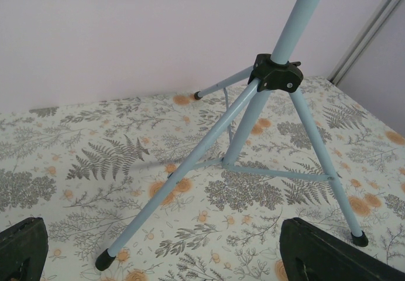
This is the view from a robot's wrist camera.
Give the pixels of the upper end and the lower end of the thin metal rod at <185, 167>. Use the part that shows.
<260, 80> and <109, 254>
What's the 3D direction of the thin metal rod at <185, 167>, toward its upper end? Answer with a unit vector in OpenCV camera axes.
(0.65, -0.76, -0.04)
